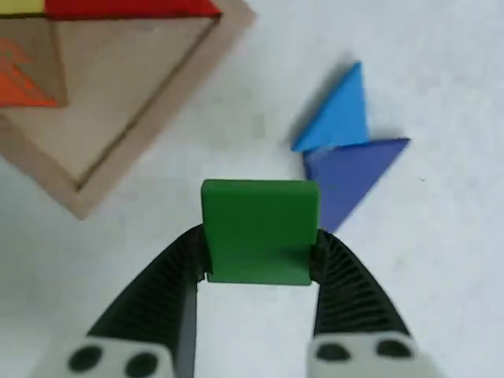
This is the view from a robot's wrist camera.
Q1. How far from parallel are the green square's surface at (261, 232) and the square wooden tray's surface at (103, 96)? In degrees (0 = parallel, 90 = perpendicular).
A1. 12°.

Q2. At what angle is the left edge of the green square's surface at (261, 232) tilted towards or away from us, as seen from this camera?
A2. 1° away.

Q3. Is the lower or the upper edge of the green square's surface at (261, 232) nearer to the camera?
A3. Upper.

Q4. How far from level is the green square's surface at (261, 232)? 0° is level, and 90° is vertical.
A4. 11°.

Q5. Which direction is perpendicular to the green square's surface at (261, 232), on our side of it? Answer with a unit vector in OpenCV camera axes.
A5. [-0.04, 0.42, -0.91]

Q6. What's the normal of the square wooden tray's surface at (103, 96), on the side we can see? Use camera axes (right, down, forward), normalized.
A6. [0.00, 0.22, -0.97]

